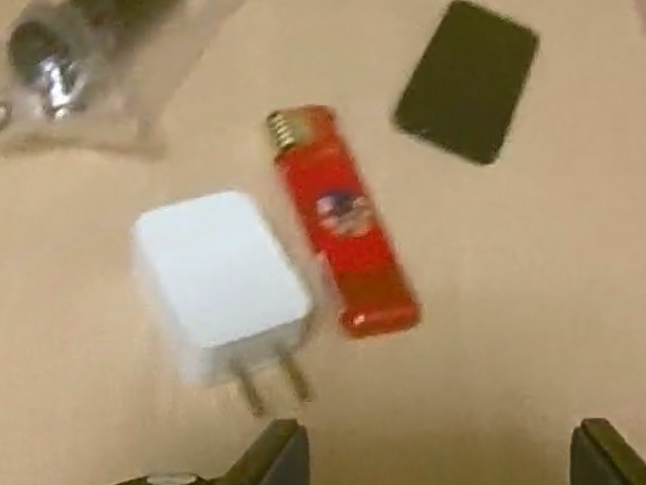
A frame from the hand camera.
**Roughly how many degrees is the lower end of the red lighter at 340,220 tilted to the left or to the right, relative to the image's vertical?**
24° to the right

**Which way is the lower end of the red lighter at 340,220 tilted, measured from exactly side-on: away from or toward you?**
toward me

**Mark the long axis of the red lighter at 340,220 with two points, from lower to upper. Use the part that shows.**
392,335 and 289,105

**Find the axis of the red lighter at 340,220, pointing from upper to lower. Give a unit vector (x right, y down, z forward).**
x=0.33, y=0.78, z=-0.54

